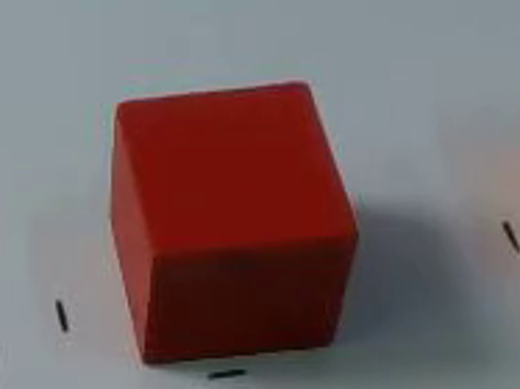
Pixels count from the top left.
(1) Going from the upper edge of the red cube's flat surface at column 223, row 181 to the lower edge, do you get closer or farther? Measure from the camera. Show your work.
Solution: Normal (right, down, forward): (0.07, -0.63, -0.77)
Result: Closer.
